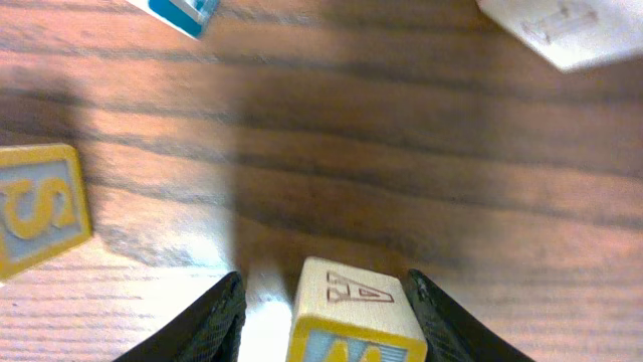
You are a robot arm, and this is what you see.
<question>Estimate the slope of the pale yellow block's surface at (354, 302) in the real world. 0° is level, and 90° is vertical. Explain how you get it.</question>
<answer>Normal (right, down, forward): (0.20, -0.94, -0.26)
Up: (-0.01, 0.17, -0.99)
Result: 84 degrees</answer>
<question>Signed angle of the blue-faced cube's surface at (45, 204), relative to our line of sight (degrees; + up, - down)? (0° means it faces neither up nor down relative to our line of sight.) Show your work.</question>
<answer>Normal (right, down, forward): (1.00, -0.07, -0.03)
Result: 4</answer>
